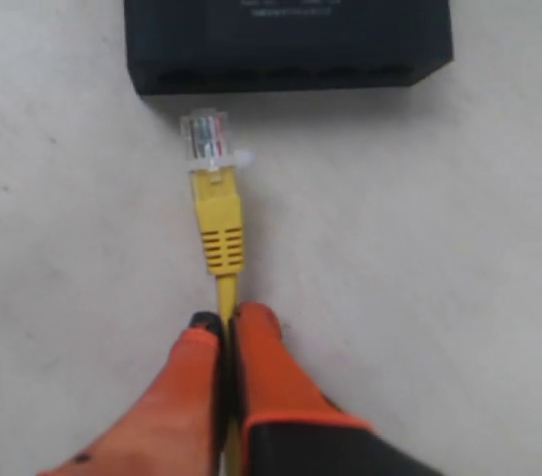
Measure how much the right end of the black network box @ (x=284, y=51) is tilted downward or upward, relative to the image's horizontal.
1° up.
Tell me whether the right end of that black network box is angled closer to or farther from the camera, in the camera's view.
Farther.
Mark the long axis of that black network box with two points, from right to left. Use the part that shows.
(x=454, y=48) and (x=127, y=52)
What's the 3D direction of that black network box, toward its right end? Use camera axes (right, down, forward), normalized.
x=0.98, y=-0.05, z=0.19
